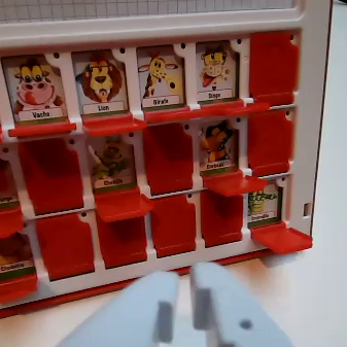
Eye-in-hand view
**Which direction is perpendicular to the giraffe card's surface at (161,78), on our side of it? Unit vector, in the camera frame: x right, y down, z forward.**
x=0.35, y=0.23, z=-0.91

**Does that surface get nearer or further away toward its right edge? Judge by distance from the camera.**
Further away.

